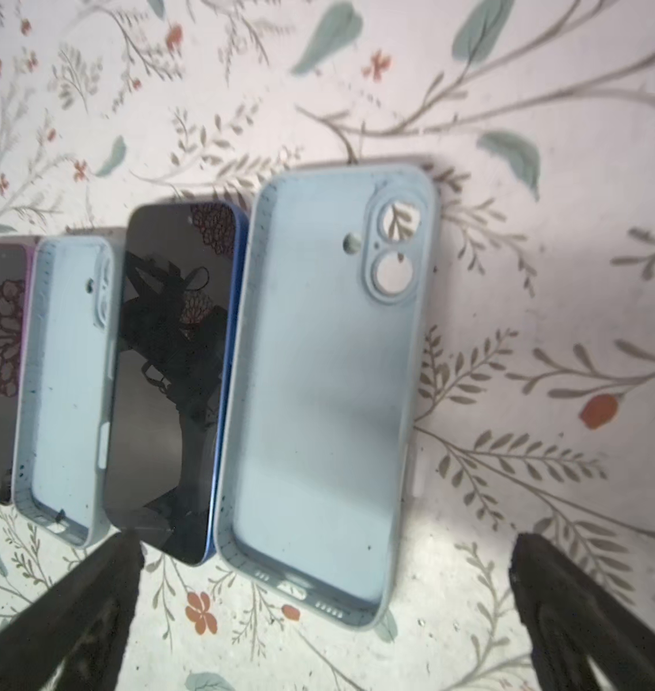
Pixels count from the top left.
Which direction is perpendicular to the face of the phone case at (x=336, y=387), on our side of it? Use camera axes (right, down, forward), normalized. [-0.43, -0.02, -0.90]
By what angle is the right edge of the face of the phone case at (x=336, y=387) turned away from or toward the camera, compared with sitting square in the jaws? 26° toward
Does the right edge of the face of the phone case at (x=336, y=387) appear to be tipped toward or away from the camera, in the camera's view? toward
